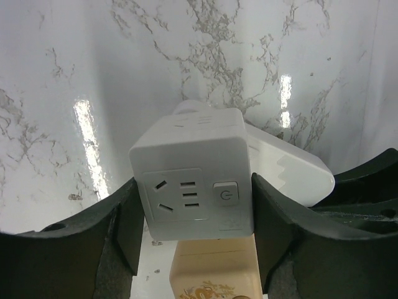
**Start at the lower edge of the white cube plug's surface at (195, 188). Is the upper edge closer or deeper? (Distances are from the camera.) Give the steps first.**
Normal (right, down, forward): [-0.06, 0.35, -0.93]
Result: closer

